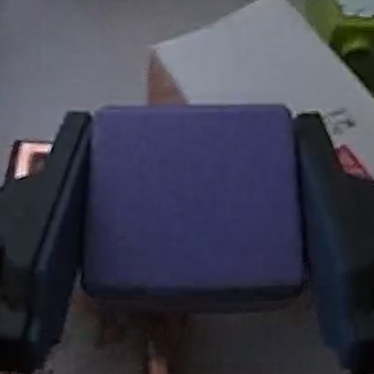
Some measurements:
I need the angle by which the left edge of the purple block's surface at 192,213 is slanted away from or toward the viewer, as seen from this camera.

1° away from the viewer

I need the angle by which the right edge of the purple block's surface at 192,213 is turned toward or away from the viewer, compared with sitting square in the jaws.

2° toward the viewer

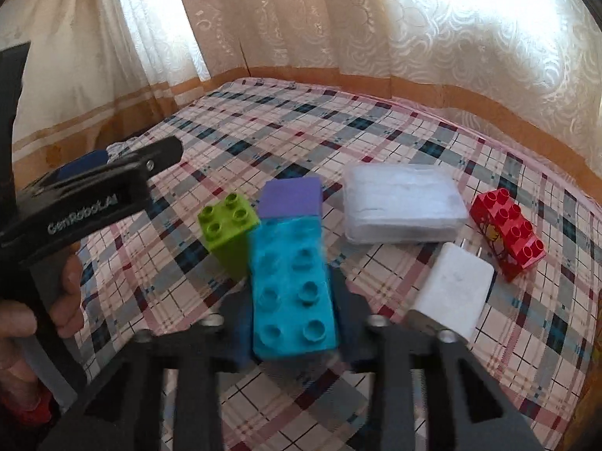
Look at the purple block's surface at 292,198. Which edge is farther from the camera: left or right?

the left edge

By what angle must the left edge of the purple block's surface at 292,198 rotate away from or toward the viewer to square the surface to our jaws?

turn it 11° toward the viewer

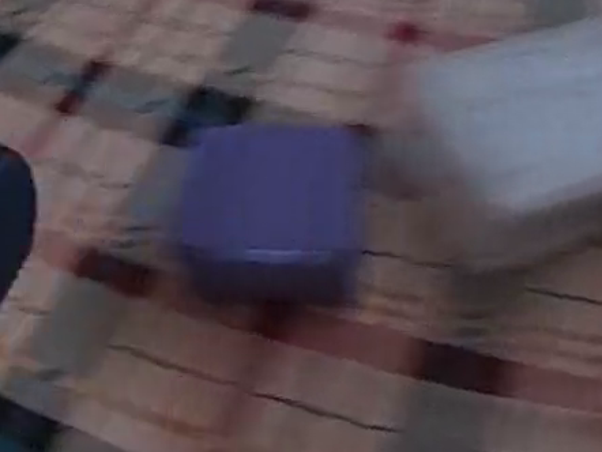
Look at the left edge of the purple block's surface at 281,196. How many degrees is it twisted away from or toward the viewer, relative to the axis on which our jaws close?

2° away from the viewer

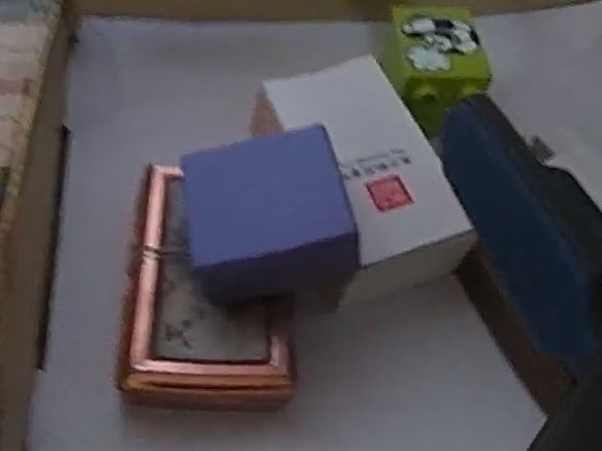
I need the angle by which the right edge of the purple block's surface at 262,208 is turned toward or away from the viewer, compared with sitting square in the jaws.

12° toward the viewer

